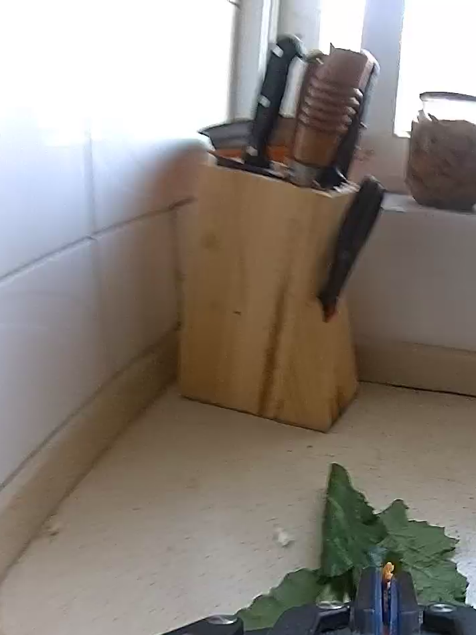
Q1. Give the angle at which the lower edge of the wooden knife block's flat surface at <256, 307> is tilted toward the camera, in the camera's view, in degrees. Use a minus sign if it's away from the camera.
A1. -22

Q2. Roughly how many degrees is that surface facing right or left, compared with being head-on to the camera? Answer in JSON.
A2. {"direction": "left", "degrees": 33}

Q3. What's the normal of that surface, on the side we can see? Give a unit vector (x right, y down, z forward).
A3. [-0.55, 0.34, -0.77]

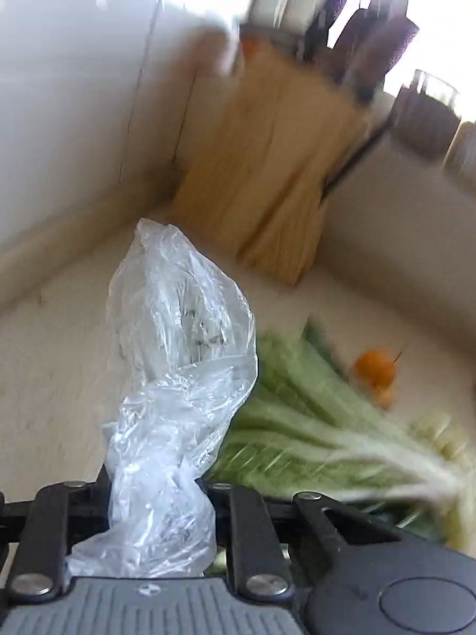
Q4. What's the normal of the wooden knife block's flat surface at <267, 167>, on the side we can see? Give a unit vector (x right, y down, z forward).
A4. [-0.43, 0.41, -0.80]

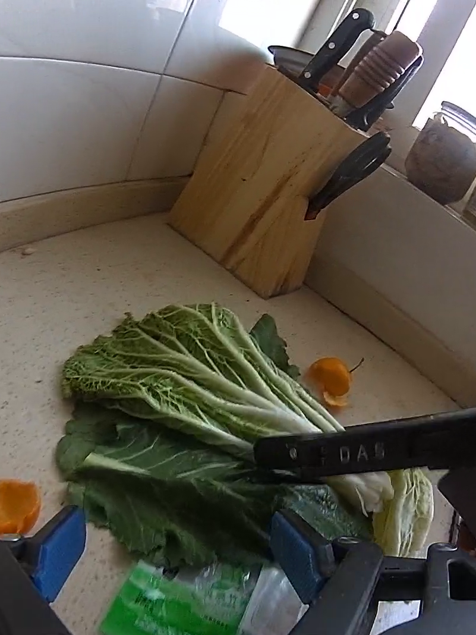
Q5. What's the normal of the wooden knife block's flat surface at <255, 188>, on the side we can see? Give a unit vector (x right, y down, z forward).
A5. [-0.59, 0.20, -0.78]

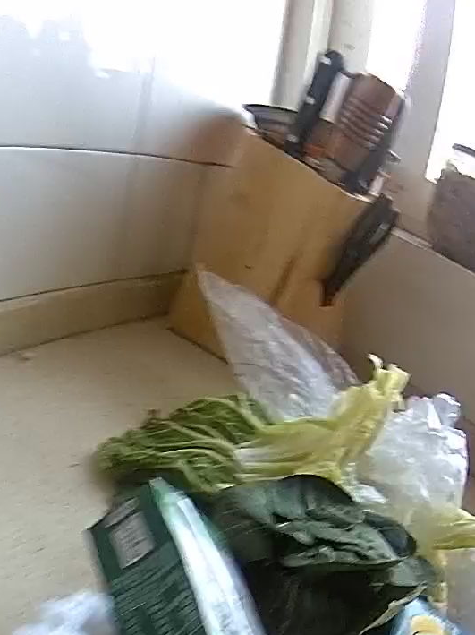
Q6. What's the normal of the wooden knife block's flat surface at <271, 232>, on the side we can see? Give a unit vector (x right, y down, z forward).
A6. [-0.58, 0.06, -0.81]

